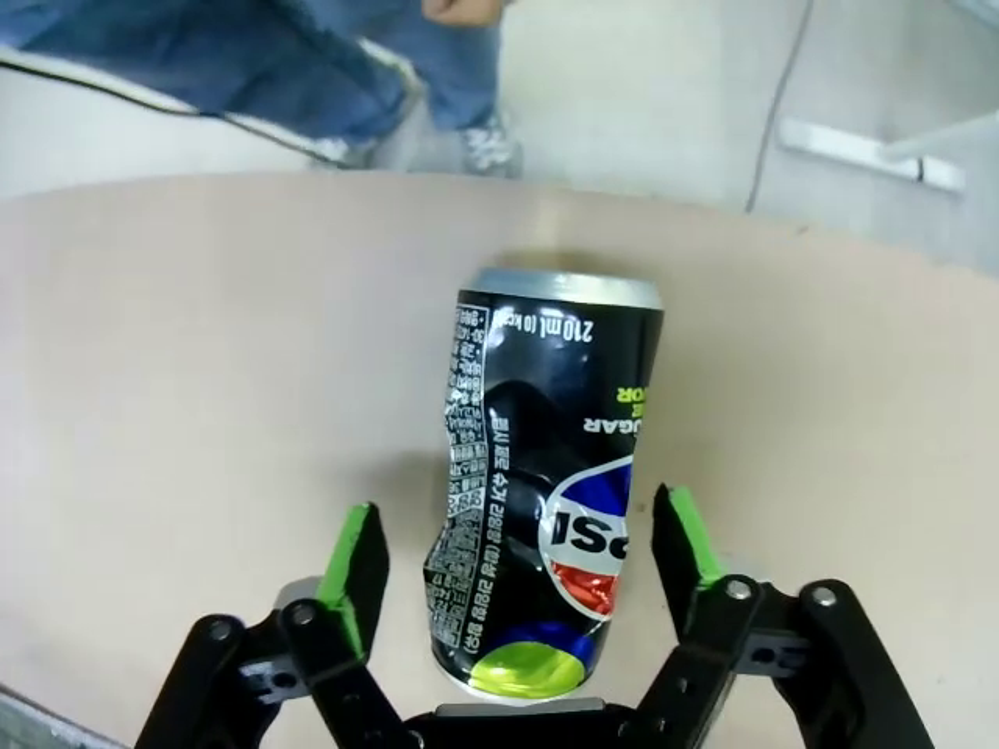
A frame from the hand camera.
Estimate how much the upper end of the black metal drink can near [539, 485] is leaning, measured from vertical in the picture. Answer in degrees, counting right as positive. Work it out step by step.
Ends: upper [571, 270]; lower [502, 699]
Result: 9

